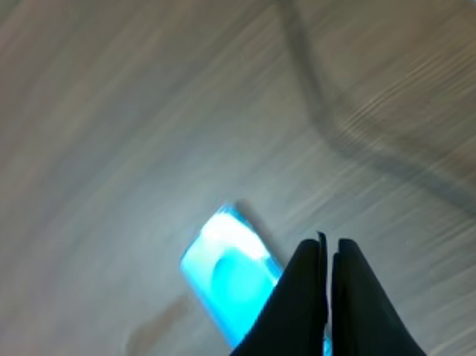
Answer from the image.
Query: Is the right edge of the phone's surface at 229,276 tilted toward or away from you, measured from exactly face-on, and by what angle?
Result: Toward by 38 deg
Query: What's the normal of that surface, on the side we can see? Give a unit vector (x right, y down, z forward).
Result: (-0.59, 0.10, -0.80)
